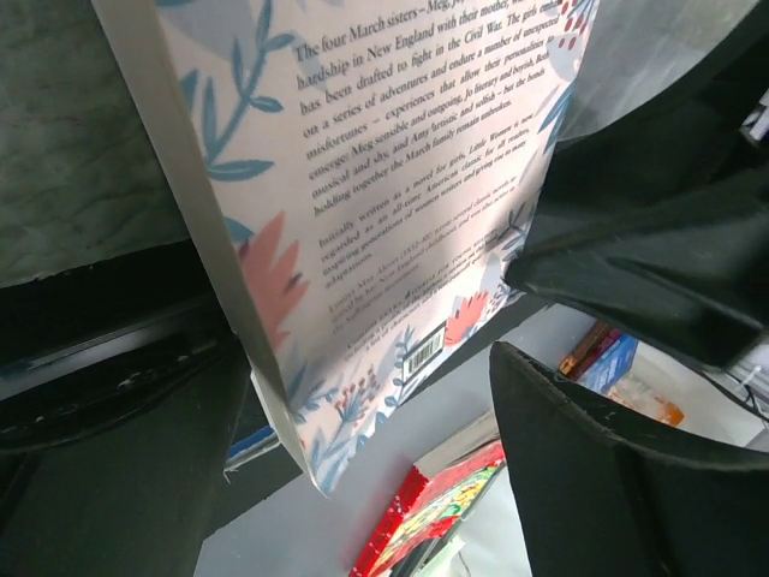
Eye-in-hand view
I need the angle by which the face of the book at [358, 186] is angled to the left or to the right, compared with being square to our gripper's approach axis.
right by 44 deg
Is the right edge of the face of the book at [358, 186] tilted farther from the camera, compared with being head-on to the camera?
yes
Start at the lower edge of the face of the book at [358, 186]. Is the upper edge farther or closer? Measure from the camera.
closer
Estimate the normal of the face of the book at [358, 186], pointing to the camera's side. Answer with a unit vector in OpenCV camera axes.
(0.68, 0.52, -0.51)
